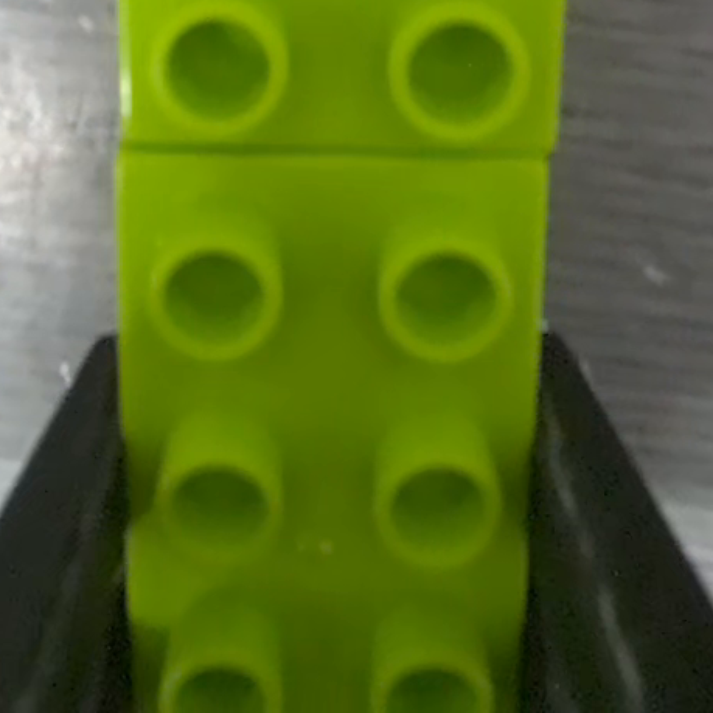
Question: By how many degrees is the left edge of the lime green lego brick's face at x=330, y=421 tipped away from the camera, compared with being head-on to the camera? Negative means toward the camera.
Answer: 0

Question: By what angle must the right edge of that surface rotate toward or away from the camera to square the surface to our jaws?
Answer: turn it 1 degree toward the camera

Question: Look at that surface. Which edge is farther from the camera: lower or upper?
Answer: lower

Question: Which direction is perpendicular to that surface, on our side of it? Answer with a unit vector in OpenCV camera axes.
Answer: (0.02, 0.57, -0.82)

